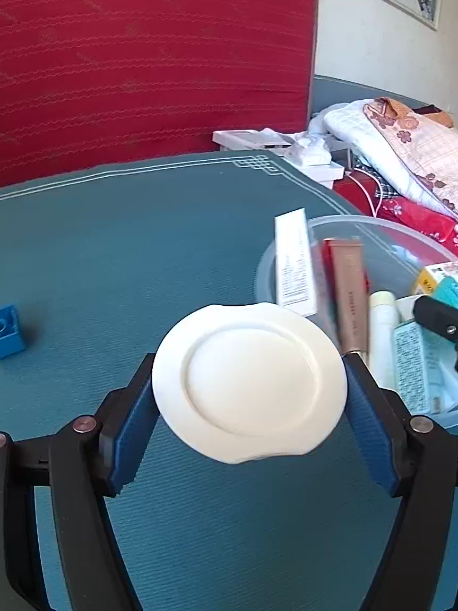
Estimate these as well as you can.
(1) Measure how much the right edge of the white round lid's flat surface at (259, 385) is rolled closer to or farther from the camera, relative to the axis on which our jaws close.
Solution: 4 degrees farther
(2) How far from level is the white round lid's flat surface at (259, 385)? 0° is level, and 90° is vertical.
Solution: 8 degrees
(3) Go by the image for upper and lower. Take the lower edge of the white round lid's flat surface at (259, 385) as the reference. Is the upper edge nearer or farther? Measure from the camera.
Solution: farther
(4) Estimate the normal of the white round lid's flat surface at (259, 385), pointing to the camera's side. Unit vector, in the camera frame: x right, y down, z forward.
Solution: [0.04, -0.60, -0.80]
